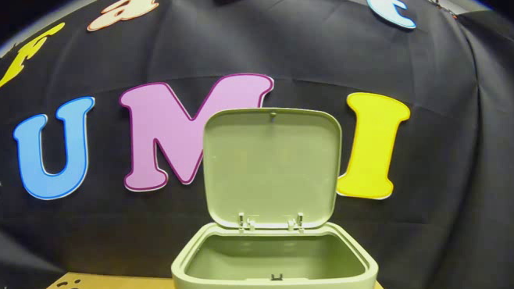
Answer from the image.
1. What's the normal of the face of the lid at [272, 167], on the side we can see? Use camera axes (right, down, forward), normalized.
[-0.02, 0.05, -1.00]
